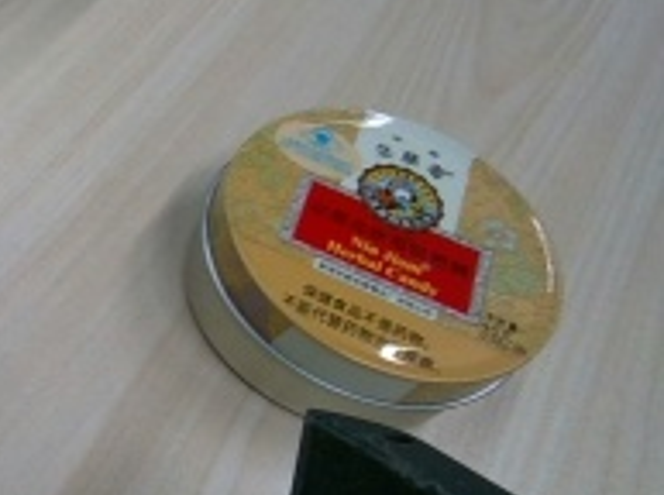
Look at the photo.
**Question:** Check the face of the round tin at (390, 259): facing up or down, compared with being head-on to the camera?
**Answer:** up

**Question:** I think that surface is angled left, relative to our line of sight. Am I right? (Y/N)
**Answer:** N

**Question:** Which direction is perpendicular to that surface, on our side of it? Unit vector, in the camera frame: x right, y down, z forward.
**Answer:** x=0.47, y=-0.59, z=-0.66

